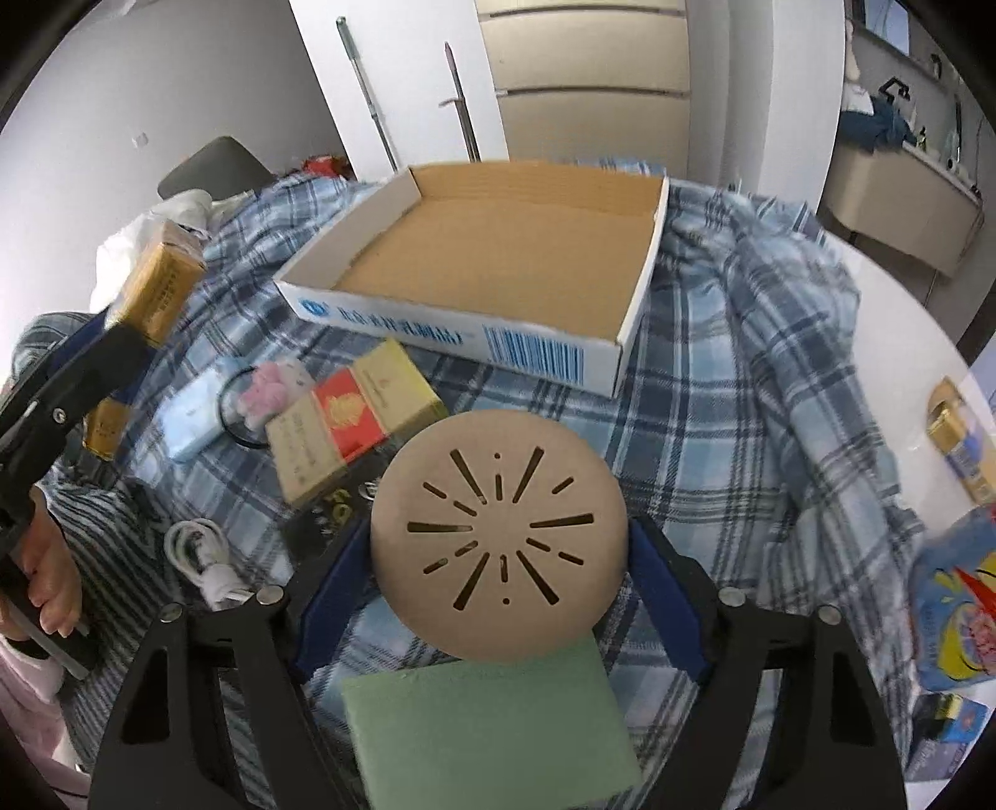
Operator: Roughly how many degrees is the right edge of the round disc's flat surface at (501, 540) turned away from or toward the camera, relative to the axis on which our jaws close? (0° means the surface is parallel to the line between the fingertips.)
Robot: 1° toward the camera
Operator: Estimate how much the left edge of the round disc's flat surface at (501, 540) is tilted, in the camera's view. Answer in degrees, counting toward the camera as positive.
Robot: -1
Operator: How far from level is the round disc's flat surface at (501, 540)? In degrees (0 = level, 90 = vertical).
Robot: 11°
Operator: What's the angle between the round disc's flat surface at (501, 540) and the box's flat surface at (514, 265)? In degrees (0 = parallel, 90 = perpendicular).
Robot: 10°
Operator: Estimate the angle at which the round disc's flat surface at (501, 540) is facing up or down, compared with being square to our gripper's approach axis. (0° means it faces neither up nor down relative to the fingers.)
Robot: 40° up
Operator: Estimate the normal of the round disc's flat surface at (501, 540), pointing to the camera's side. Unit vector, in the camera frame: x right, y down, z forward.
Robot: x=-0.02, y=-0.46, z=-0.89
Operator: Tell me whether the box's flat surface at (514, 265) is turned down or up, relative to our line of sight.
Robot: Up
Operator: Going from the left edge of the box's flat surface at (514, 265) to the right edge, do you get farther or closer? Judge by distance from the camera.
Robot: Closer
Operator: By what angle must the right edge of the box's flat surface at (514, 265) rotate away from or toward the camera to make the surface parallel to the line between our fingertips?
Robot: Turn it 10° away from the camera
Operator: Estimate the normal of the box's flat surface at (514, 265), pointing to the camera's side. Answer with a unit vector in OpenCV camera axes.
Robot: x=-0.17, y=-0.53, z=-0.83
